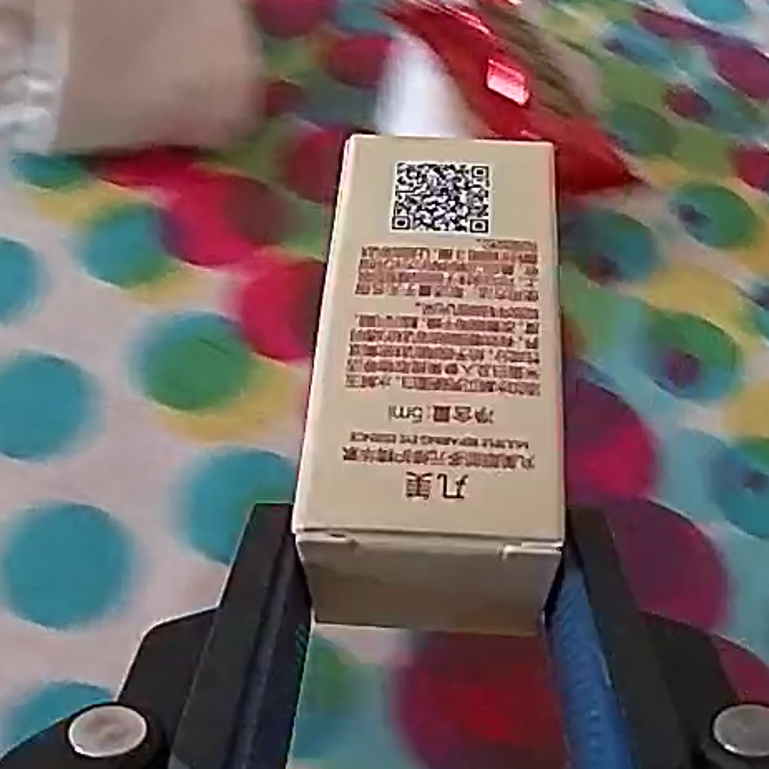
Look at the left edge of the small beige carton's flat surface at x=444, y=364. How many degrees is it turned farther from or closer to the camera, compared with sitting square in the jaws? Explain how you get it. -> Normal (right, down, forward): [-0.04, -0.53, -0.85]
Line between the fingertips: [1.00, 0.00, -0.04]
Result: 0°
